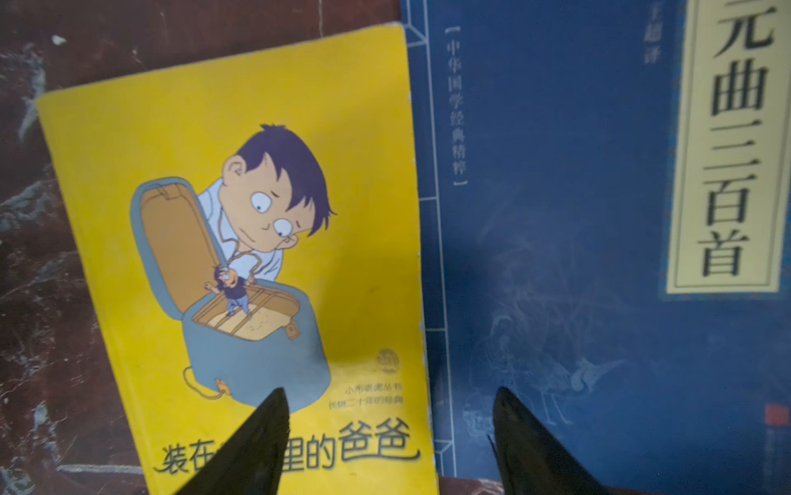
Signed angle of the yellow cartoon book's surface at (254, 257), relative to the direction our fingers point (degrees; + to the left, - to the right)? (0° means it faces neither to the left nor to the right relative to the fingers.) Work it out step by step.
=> Normal (right, down, forward): (-0.07, 0.19, -0.98)
Fingers: (-0.01, -0.46, 0.89)
Result: 5
